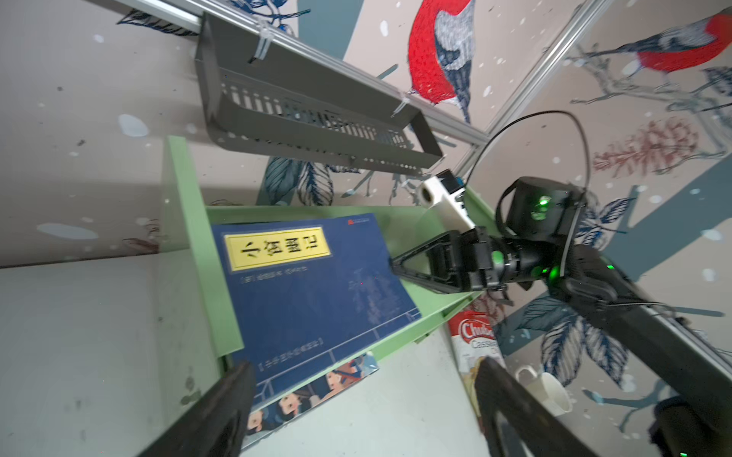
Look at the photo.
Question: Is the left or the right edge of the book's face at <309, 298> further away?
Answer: Right

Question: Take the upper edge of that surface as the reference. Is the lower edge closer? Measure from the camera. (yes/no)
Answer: Yes

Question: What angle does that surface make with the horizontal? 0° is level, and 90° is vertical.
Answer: 7°

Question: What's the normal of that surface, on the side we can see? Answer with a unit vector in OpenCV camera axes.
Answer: x=0.54, y=-0.59, z=-0.59

